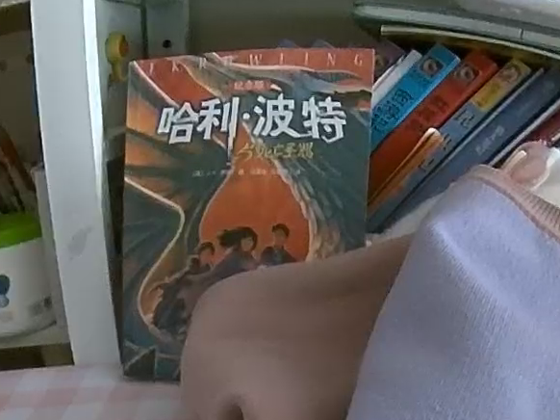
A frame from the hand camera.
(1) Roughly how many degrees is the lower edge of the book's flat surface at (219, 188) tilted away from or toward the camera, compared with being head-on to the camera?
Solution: 6 degrees toward the camera.
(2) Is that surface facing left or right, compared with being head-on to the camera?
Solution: Left.
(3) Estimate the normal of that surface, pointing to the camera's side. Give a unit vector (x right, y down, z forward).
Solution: (-0.30, -0.08, -0.95)
